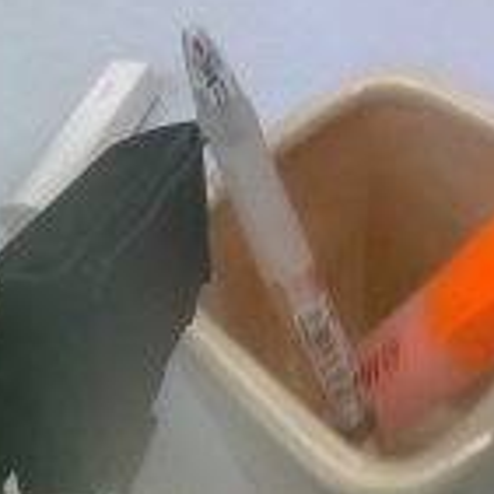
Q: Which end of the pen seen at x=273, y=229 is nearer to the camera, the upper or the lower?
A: upper
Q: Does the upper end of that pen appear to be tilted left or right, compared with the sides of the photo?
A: left
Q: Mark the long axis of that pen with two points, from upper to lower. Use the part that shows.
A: x=187, y=29 and x=363, y=435
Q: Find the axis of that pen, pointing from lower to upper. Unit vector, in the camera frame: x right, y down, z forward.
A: x=-0.39, y=-0.85, z=-0.34
